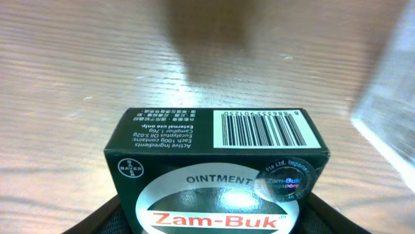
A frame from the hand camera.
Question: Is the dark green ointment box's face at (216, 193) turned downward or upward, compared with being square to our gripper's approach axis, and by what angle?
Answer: down by 6°

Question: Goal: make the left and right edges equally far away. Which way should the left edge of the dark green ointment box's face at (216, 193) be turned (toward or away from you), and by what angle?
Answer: 0°

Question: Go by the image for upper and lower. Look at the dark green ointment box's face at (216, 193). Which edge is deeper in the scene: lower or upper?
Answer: lower

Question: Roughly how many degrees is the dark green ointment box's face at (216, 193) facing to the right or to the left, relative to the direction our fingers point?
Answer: left by 1°

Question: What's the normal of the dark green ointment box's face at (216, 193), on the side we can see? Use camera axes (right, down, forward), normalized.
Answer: [-0.03, 0.52, -0.85]

